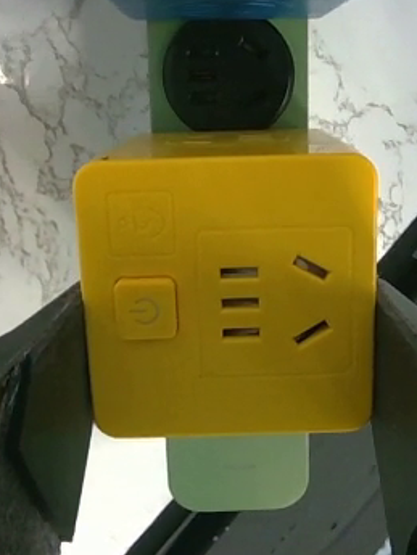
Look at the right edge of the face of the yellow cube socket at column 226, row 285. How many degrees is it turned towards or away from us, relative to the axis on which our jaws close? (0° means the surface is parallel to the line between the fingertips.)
Away by 2°
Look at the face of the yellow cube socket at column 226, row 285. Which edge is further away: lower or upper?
Lower
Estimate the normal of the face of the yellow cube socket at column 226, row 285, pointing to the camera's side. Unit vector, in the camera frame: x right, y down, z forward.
(-0.01, 0.29, -0.96)
